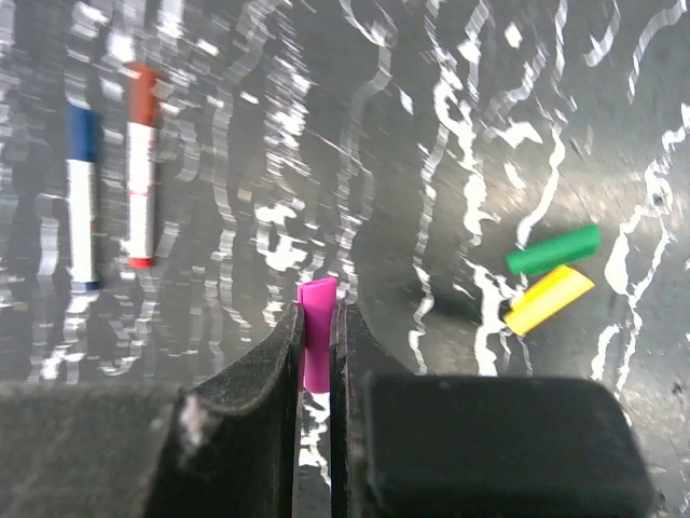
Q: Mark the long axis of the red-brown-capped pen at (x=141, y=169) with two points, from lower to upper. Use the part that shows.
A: (x=139, y=267) and (x=144, y=64)
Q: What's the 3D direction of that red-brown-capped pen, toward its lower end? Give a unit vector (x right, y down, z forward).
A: (-0.07, 0.99, 0.11)
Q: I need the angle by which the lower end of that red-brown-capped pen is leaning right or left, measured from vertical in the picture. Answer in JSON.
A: {"direction": "left", "degrees": 1}
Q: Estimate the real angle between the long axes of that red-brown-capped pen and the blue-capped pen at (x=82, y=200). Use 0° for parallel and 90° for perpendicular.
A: 2 deg.
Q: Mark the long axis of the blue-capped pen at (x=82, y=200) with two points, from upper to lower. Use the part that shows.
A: (x=81, y=105) and (x=82, y=292)
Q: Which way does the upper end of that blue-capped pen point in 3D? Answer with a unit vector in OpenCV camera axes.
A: (0.09, -0.99, -0.14)
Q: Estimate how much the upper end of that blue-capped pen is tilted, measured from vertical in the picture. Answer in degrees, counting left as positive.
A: 0
